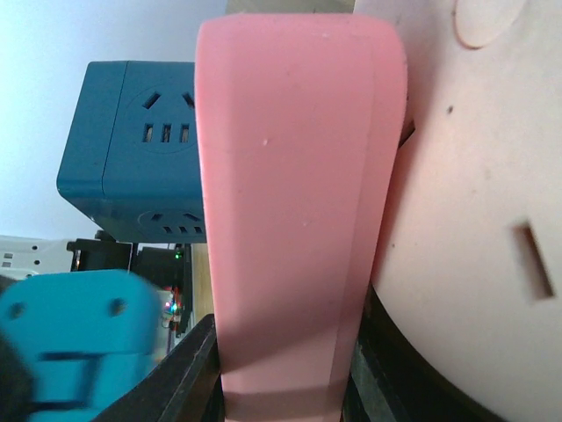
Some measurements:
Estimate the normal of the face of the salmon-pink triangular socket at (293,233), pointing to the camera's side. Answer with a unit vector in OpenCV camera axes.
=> (0.00, 0.47, -0.88)
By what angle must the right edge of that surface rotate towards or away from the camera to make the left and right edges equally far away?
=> turn it towards the camera by 2 degrees
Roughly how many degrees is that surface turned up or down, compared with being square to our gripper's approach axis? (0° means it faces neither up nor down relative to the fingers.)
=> down by 2 degrees
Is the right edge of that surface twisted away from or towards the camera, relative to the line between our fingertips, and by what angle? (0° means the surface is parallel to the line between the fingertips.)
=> 0 degrees
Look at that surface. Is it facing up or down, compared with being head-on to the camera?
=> down
